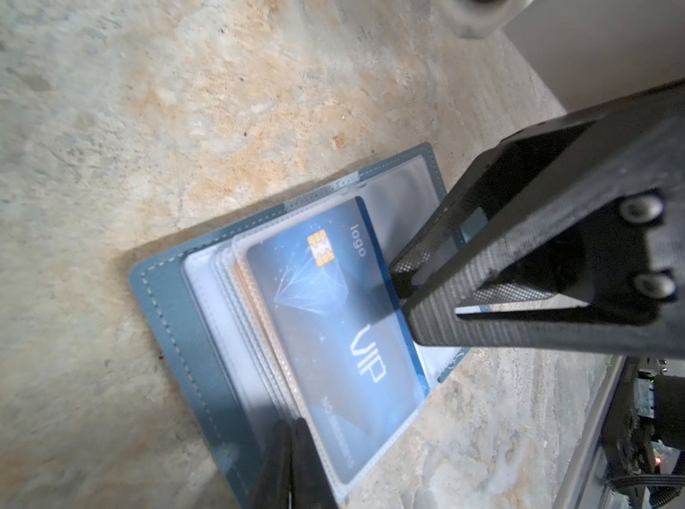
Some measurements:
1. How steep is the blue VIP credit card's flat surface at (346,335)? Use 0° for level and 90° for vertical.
2°
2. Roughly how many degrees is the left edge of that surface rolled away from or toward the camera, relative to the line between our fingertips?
Toward the camera by 28°
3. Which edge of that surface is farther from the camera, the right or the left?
The right edge
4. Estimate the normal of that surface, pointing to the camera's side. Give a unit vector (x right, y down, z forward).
[0.64, -0.14, -0.76]
